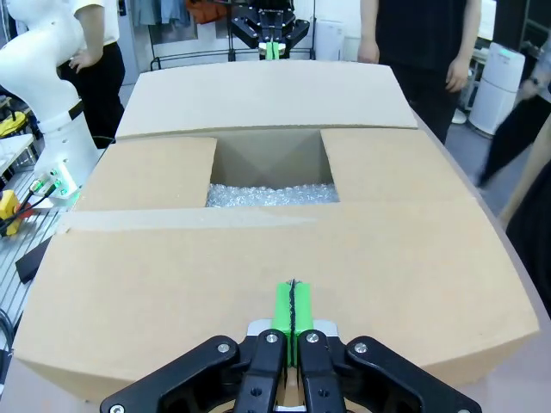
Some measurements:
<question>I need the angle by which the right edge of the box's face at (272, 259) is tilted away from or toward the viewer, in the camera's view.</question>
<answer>toward by 1°</answer>
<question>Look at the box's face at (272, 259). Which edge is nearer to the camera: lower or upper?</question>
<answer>lower</answer>
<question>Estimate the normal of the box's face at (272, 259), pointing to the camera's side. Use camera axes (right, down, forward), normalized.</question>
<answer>x=-0.01, y=-0.75, z=-0.66</answer>
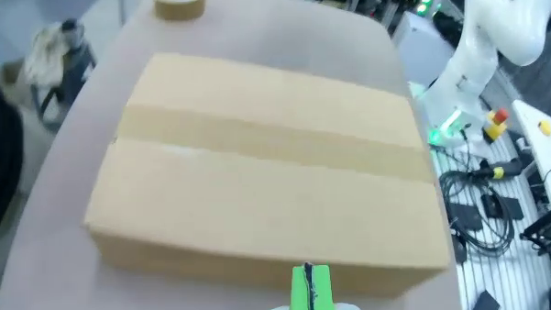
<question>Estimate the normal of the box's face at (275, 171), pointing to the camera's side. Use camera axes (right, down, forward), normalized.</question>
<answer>x=0.20, y=-0.58, z=-0.79</answer>
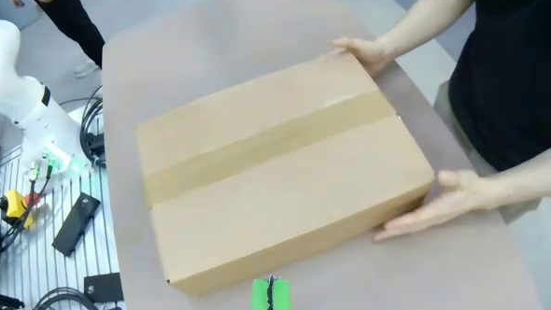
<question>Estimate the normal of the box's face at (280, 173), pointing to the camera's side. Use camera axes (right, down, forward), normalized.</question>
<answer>x=-0.09, y=-0.54, z=-0.84</answer>
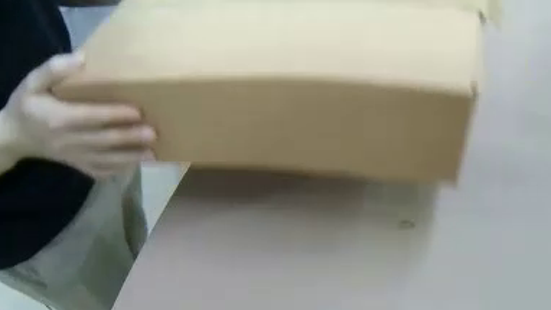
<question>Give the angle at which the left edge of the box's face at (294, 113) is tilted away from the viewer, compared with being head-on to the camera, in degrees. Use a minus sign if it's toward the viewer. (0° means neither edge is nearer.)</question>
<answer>16</answer>
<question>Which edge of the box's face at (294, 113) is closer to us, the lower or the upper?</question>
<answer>upper</answer>
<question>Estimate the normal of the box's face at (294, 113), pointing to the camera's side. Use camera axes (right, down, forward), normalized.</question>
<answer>x=-0.23, y=0.67, z=-0.70</answer>
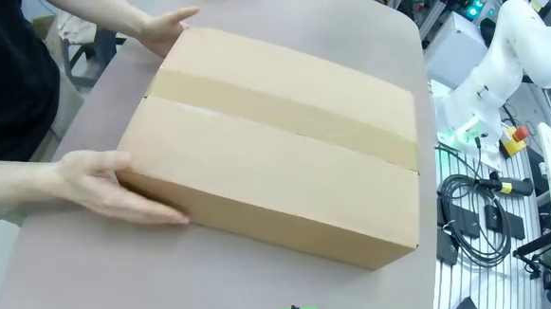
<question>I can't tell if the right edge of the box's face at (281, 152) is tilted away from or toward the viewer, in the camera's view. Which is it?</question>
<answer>away</answer>
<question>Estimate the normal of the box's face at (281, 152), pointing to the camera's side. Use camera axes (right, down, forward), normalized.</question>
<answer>x=0.22, y=-0.51, z=-0.83</answer>
